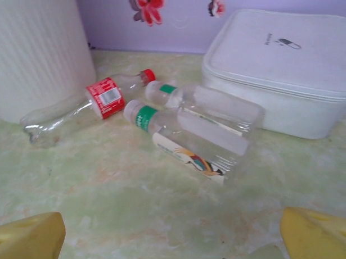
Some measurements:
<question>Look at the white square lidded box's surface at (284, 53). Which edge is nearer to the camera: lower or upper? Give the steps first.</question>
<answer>Normal (right, down, forward): [-0.06, -0.67, -0.74]
Result: lower</answer>
